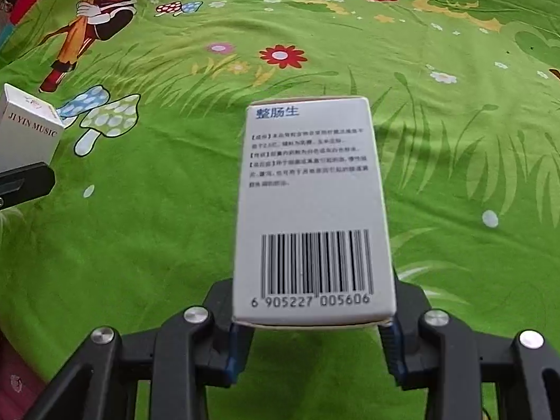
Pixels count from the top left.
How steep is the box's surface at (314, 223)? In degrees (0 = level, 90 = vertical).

9 degrees.

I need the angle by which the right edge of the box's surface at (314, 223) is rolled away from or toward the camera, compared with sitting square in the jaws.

Toward by 3 degrees.

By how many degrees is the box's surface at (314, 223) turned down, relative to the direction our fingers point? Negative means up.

-44

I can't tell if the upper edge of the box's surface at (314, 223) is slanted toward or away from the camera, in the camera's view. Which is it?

Away.

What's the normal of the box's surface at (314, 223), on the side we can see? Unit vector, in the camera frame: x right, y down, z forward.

x=-0.16, y=-0.38, z=-0.91

